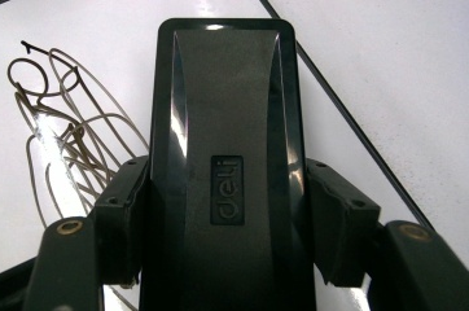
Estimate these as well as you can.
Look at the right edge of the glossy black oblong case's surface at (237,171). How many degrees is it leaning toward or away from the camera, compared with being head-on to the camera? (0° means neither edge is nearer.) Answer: 5 deg away
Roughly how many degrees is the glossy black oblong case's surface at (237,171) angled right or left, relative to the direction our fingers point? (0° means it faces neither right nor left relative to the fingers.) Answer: 5 deg left
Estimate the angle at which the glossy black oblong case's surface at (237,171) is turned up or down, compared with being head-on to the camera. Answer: 11 deg up
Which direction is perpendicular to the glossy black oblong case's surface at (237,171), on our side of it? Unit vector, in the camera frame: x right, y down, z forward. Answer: [0.08, -0.24, -0.97]
